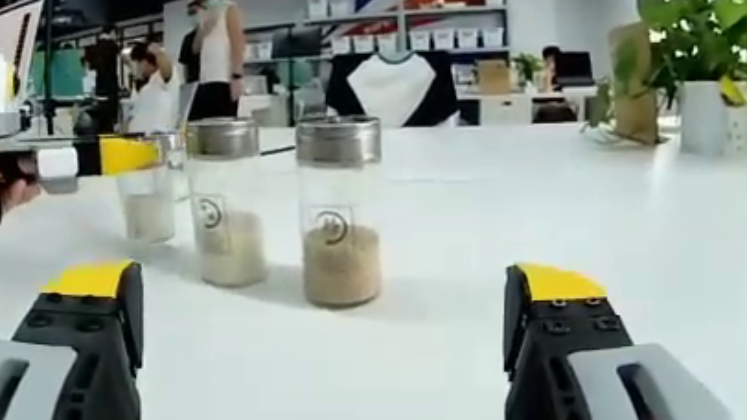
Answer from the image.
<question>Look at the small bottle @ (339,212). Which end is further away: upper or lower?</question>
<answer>the lower end</answer>
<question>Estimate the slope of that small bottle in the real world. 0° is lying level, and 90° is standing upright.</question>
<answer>89°</answer>
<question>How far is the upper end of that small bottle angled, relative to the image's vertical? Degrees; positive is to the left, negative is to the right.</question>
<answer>2</answer>
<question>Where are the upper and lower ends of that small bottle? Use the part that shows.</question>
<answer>(337,117) and (342,306)</answer>
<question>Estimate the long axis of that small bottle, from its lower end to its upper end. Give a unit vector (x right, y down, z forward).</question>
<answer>(-0.01, -0.94, -0.34)</answer>
